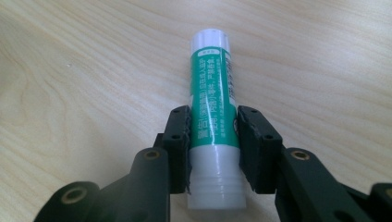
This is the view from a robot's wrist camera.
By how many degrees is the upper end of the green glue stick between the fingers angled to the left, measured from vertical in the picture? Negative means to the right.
1
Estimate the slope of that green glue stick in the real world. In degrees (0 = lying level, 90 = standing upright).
0 degrees
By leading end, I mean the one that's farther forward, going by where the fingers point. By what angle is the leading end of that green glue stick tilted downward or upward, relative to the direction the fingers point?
47 degrees up
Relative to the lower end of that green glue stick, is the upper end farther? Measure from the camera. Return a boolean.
True
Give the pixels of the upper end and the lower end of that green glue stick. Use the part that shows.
[211, 28] and [215, 209]
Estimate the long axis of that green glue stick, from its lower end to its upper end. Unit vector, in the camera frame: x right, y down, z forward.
x=0.02, y=-0.91, z=0.42
